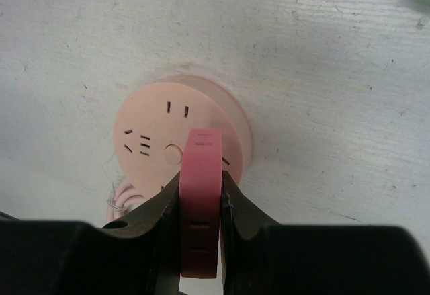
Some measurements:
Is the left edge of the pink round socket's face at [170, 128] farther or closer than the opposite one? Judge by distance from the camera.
Farther.

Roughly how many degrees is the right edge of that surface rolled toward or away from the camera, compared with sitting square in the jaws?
Toward the camera by 19 deg.

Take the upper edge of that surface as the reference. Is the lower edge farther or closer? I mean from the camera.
Farther.

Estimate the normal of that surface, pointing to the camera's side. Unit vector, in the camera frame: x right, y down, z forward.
(-0.33, 0.38, -0.87)

